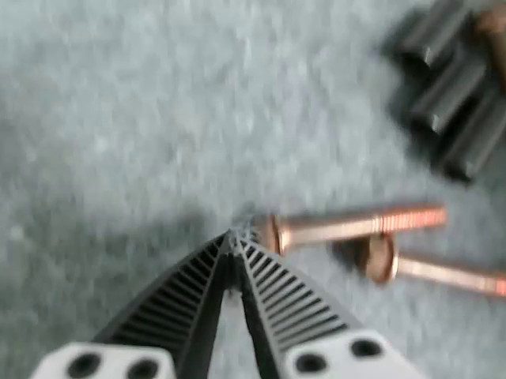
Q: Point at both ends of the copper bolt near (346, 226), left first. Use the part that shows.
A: (259, 238) and (446, 214)
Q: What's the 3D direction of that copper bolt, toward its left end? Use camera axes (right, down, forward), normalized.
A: x=-0.99, y=0.12, z=-0.06
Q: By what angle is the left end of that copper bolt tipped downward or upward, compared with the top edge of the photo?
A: down by 7°
